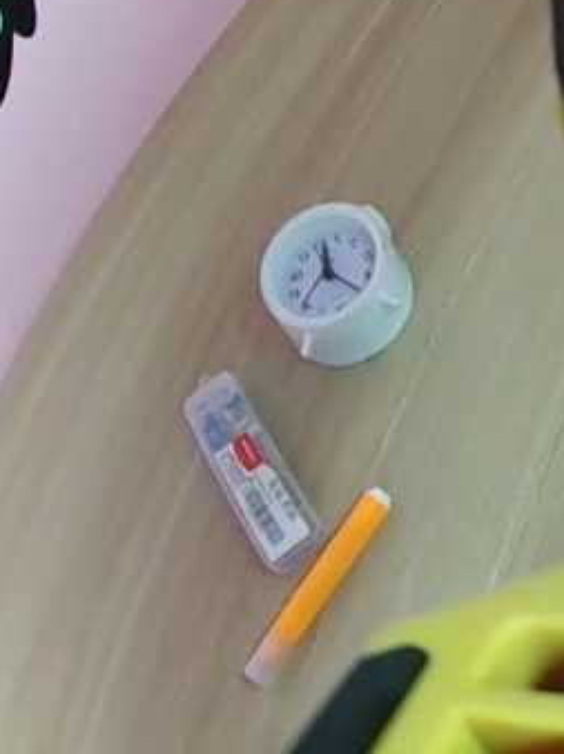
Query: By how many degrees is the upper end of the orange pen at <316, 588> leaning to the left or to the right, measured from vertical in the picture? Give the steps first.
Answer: Ends: upper <384, 491>; lower <252, 682>
Result: 35° right
